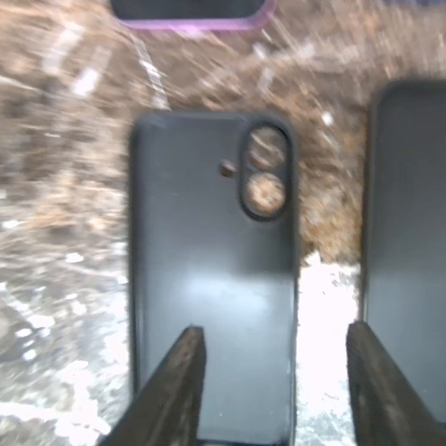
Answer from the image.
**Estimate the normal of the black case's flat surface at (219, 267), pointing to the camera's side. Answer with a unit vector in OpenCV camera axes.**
x=-0.21, y=0.25, z=-0.94

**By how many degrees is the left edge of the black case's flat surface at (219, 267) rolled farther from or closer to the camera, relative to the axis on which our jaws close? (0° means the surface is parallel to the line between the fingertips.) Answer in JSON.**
{"direction": "farther", "degrees": 3}

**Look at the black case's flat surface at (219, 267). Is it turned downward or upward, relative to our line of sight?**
Down

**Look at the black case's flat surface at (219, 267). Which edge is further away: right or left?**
The left edge

